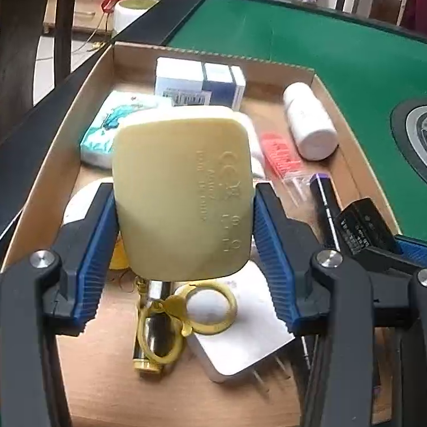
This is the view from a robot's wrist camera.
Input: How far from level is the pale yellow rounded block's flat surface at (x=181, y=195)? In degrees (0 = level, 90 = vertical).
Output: 58 deg
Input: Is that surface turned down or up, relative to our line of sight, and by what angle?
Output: 16 deg down
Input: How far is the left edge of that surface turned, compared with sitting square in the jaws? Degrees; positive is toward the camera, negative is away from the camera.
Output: 0
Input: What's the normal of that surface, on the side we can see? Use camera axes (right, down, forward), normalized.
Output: (0.10, 0.32, -0.94)
